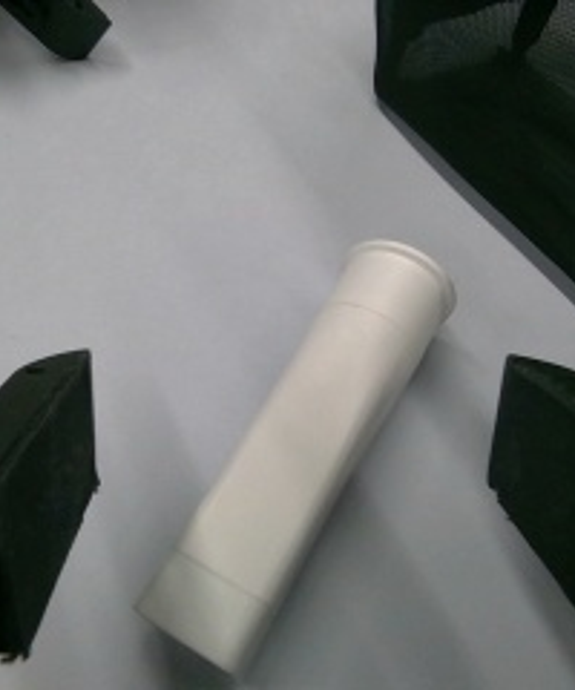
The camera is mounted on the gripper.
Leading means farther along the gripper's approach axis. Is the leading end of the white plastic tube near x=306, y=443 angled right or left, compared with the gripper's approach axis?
Right
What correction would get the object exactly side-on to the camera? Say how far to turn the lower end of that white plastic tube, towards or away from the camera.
Turn it away from the camera by 26 degrees
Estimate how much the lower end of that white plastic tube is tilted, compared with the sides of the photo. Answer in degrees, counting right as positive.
-30
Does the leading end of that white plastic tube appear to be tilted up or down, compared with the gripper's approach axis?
Up
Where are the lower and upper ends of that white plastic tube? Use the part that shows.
x=188, y=644 and x=417, y=251
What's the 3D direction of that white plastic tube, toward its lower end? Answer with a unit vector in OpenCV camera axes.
x=-0.48, y=0.73, z=-0.49
